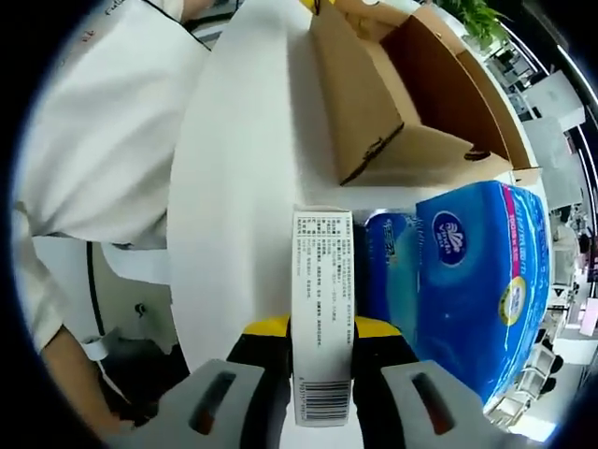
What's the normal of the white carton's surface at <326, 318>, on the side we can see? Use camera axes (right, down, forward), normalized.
(-0.02, -0.25, -0.97)
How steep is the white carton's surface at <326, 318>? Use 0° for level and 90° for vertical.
10 degrees.
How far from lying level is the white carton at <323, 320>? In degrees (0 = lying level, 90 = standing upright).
6 degrees.
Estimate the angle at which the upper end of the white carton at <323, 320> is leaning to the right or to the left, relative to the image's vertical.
Left by 1 degree.
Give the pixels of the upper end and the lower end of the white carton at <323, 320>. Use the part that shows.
<321, 210> and <324, 427>
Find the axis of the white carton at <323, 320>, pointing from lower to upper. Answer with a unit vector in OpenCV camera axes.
(0.01, -0.97, 0.25)
